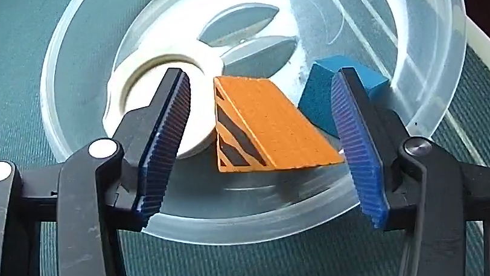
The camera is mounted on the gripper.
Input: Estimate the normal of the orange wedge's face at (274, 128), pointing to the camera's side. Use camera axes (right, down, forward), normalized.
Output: (0.33, -0.69, -0.64)
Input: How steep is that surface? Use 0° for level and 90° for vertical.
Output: 42°
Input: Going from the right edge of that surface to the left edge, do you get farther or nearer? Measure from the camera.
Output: nearer
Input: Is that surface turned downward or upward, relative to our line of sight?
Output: up
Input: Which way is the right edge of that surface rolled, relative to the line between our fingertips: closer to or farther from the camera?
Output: farther
